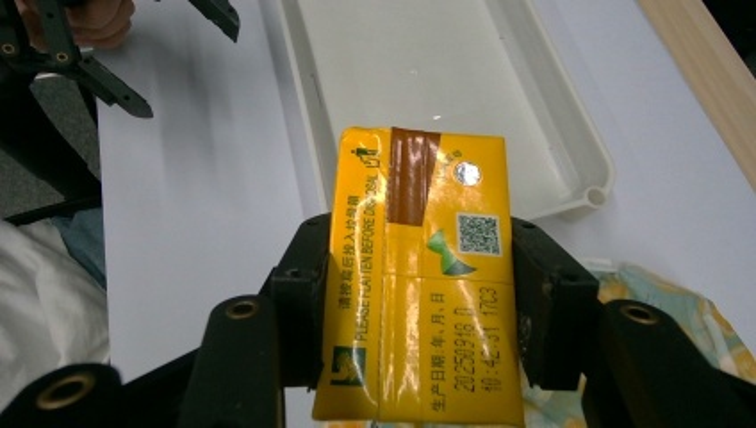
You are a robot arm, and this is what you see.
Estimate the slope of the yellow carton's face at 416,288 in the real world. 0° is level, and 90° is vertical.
2°
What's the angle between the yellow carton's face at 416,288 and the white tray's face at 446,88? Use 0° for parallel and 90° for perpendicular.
1°
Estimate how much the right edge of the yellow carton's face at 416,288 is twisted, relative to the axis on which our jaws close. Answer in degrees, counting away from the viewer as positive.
0
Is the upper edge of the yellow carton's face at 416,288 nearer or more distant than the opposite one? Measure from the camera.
More distant
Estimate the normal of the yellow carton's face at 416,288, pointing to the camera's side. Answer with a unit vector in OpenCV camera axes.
x=0.01, y=-0.35, z=-0.94
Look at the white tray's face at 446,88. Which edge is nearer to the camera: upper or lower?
Lower
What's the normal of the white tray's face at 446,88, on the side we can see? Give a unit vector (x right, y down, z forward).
x=0.00, y=-0.33, z=-0.94
